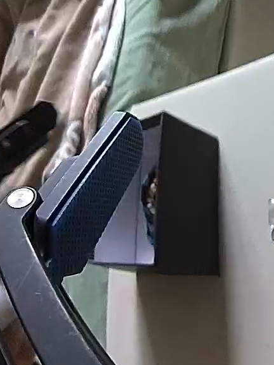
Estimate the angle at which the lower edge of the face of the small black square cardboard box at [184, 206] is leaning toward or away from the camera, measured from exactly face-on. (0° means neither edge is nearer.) Toward by 10 deg
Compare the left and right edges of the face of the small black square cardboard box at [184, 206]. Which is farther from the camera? Right
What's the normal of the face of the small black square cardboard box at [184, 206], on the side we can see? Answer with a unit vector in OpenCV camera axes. [0.59, -0.14, -0.79]
